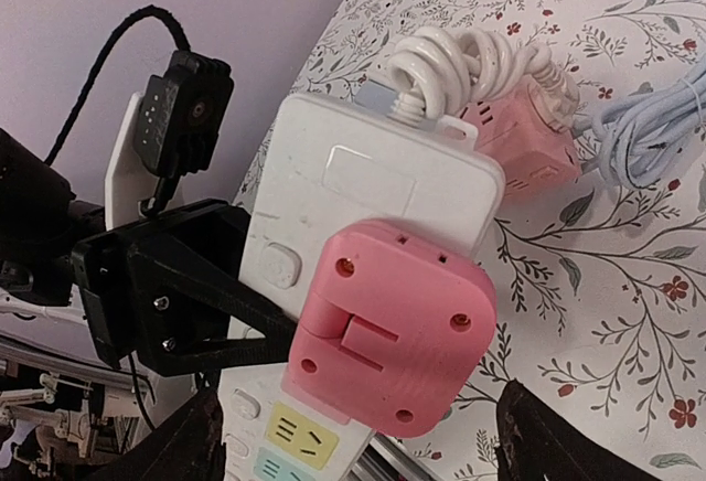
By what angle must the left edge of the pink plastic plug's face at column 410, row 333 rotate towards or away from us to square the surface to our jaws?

Turn it towards us by 22 degrees.

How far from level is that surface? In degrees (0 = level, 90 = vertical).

38 degrees.

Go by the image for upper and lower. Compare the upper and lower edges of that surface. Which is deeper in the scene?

The lower edge.

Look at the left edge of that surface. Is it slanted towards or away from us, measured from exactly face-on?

Away from us.

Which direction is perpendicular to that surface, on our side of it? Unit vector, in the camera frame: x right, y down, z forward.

x=-0.38, y=0.23, z=-0.89

